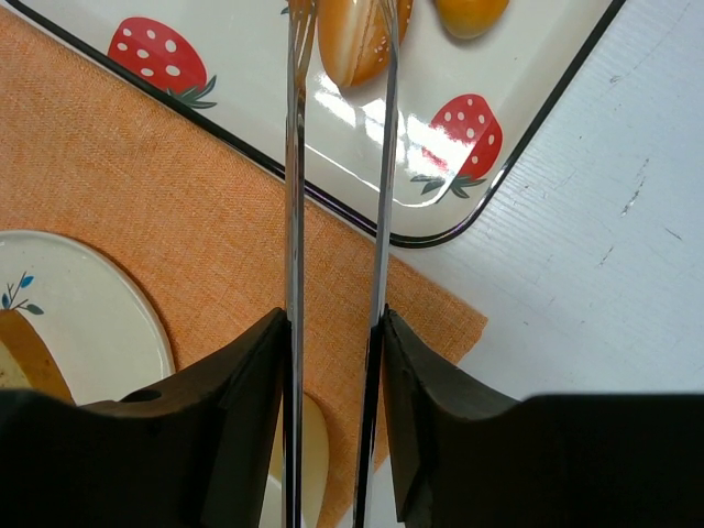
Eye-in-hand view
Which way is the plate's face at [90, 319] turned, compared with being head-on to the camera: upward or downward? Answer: Down.
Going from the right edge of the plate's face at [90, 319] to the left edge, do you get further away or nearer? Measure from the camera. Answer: Further away.
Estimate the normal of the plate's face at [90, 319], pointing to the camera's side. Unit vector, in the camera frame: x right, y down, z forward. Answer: (-0.14, 0.17, -0.98)
